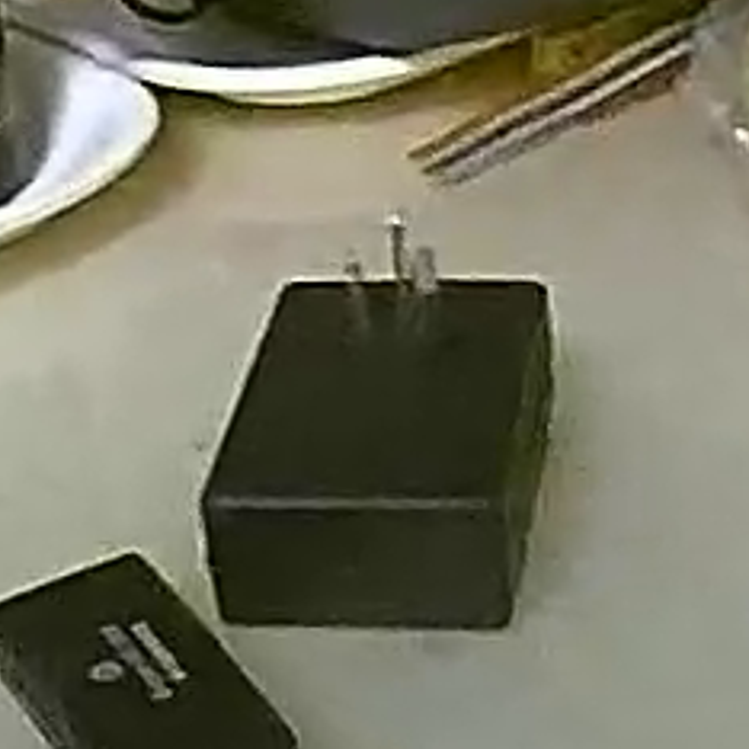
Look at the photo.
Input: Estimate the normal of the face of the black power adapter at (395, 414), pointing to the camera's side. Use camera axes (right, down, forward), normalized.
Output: [-0.11, -0.86, -0.51]
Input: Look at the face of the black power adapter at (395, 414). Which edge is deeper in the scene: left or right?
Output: Left.
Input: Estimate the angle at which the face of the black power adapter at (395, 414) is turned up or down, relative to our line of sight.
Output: Up by 58 degrees.
